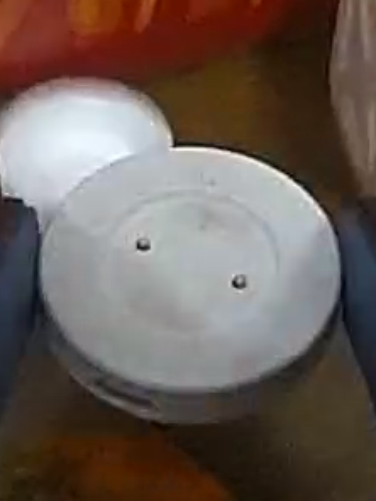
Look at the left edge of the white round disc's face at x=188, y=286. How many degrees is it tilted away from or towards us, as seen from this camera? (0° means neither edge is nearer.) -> Towards by 3 degrees
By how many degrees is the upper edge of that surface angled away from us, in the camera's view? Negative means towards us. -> 30
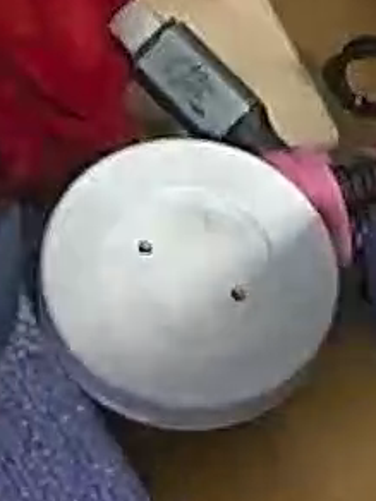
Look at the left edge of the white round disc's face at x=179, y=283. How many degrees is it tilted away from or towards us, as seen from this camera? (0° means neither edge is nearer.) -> Towards by 4 degrees
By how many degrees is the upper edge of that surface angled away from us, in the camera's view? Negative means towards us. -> 18
